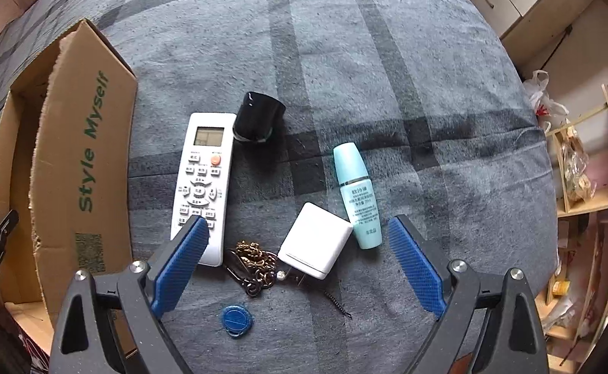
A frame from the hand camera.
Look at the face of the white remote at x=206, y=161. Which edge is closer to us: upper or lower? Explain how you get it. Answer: Normal (right, down, forward): x=0.05, y=-0.19, z=-0.98
Result: the lower edge
